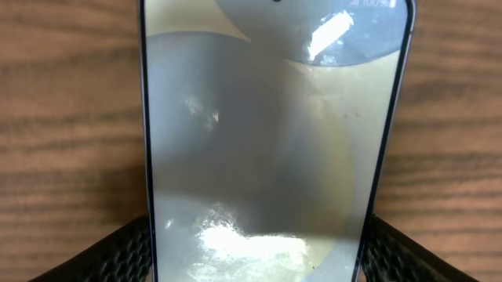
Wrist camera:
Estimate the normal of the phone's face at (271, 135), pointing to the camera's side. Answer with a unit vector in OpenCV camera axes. (0.02, 0.23, -0.97)
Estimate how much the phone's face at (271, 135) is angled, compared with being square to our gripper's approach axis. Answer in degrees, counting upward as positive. 13
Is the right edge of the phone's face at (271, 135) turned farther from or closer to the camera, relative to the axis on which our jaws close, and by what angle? 1° farther
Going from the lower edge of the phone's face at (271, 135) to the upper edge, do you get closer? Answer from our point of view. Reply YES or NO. YES
